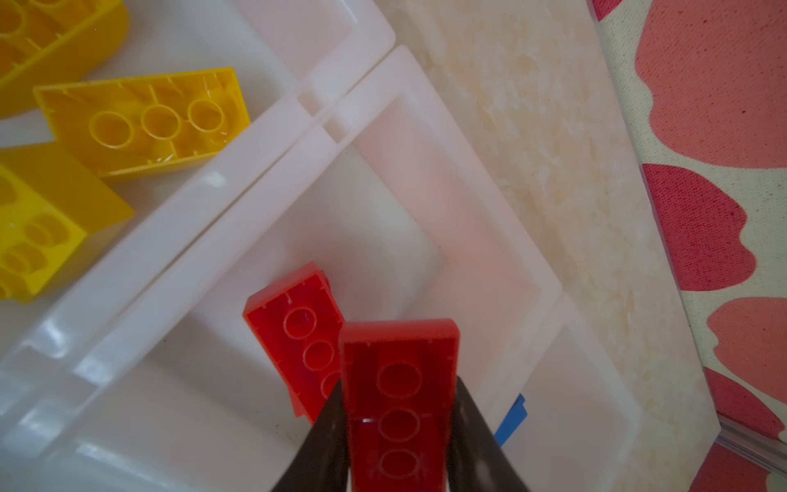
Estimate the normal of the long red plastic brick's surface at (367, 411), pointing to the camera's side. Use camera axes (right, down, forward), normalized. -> x=0.04, y=0.27, z=-0.96
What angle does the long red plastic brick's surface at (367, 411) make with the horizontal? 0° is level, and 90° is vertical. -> 22°
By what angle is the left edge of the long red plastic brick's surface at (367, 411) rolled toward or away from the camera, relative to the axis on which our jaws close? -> toward by 2°
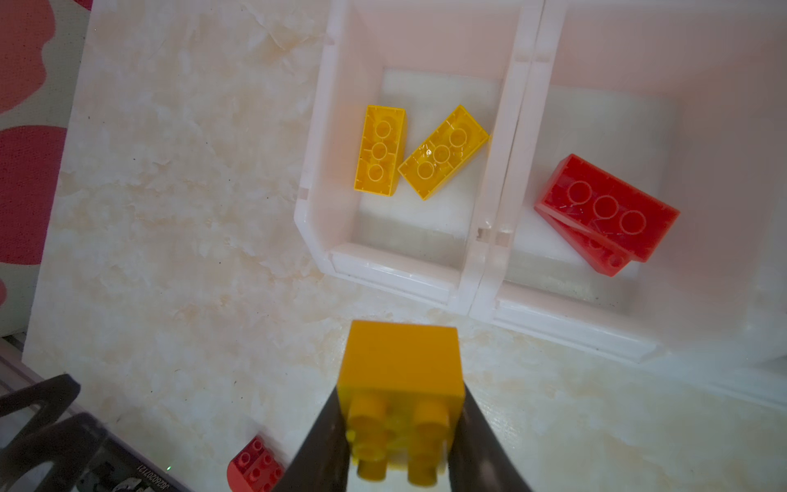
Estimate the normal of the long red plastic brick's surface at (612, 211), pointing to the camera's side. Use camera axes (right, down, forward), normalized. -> x=-0.25, y=0.05, z=-0.97
